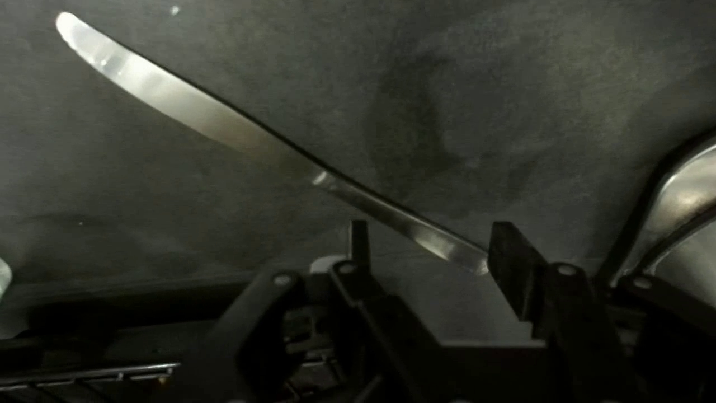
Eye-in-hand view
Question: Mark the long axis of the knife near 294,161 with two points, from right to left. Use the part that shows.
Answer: 490,267 and 50,30

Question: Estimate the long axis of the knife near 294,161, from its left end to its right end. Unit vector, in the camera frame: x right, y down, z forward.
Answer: [0.79, 0.42, 0.44]

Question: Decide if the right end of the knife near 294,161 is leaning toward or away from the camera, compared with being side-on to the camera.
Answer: away

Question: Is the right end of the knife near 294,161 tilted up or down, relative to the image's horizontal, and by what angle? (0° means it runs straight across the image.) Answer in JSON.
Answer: {"direction": "down", "degrees": 28}

